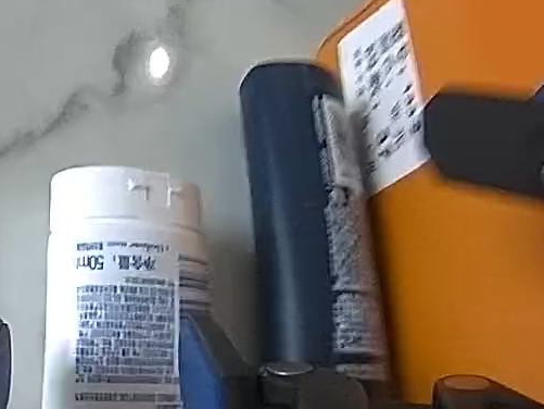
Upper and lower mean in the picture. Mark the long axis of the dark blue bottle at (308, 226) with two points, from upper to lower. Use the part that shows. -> (285, 59) and (324, 394)
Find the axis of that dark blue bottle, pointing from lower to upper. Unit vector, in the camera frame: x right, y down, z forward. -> (-0.10, -0.92, 0.39)
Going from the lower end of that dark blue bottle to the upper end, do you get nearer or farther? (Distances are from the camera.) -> farther
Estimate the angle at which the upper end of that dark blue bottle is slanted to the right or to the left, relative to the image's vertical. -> 7 deg to the left
